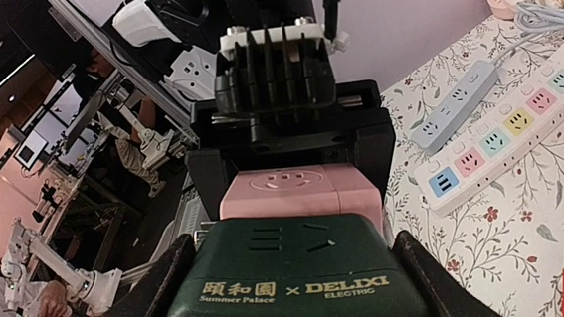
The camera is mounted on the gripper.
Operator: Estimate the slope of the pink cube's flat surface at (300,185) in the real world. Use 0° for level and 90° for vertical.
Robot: 45 degrees
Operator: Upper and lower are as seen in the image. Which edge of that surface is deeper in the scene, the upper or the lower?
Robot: upper
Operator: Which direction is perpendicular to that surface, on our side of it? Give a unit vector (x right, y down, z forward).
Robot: x=-0.05, y=-0.96, z=-0.28
